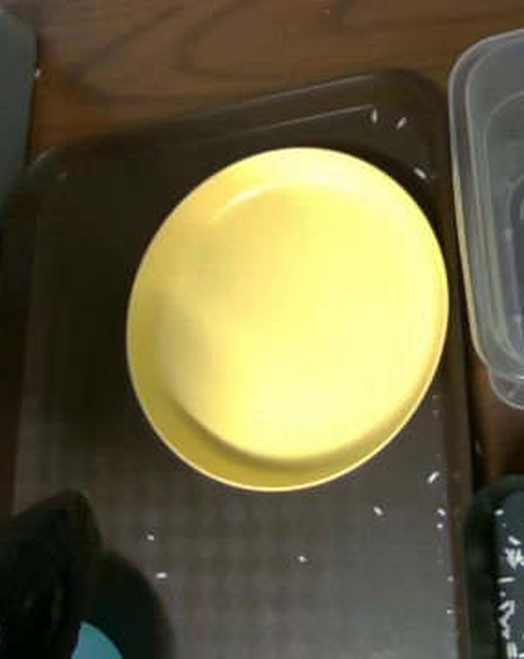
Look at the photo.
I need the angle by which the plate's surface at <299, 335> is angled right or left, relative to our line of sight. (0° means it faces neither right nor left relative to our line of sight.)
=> Left by 24 degrees
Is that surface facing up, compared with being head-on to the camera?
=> Yes
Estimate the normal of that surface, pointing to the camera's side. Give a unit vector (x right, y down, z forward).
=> (-0.46, -0.18, -0.87)
